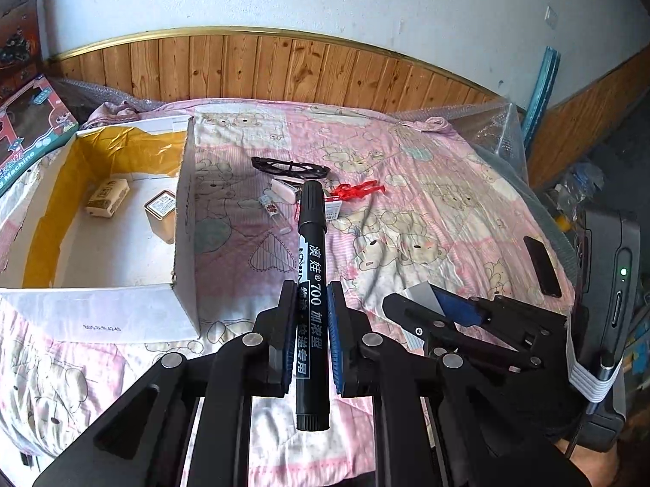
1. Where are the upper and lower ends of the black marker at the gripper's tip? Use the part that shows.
(311,180) and (313,431)
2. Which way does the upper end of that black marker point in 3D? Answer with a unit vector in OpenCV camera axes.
(-0.04, -0.83, 0.56)
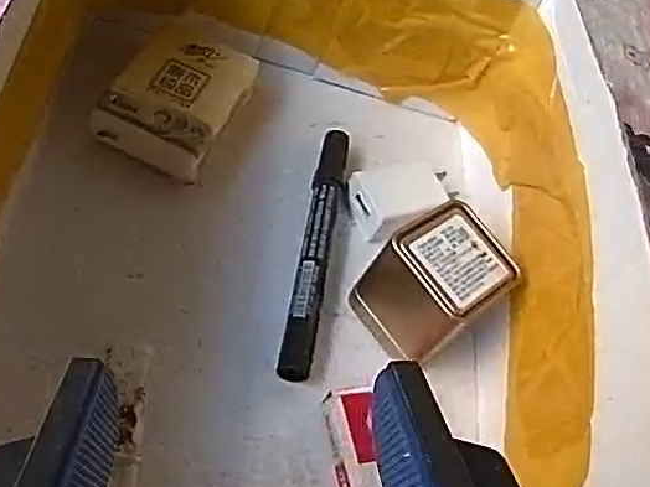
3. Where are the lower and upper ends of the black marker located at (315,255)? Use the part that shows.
(290,380) and (338,130)
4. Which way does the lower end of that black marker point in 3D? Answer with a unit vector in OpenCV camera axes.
(-0.15, 0.81, -0.57)
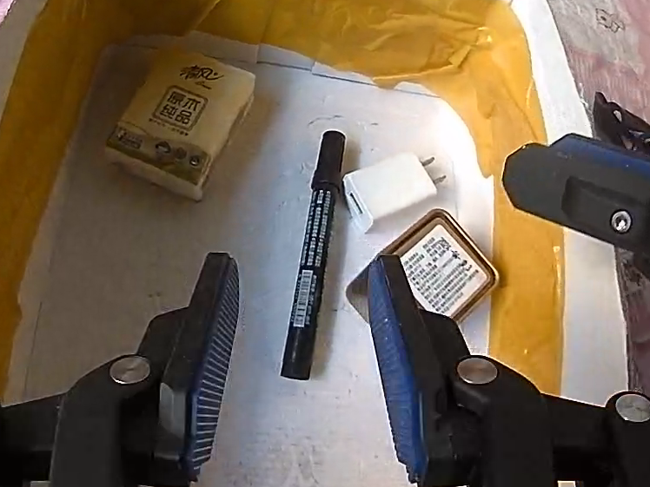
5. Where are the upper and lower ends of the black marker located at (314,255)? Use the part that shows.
(334,130) and (294,379)
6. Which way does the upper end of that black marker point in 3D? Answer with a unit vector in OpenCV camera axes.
(0.14, -0.93, 0.34)
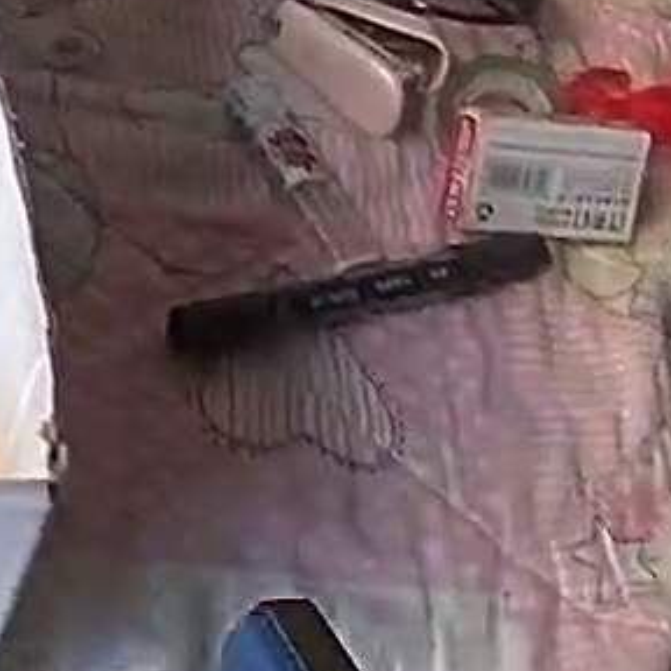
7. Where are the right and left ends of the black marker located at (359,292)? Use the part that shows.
(551,246) and (166,335)
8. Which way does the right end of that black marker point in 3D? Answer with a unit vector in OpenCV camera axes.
(0.83, -0.19, 0.52)
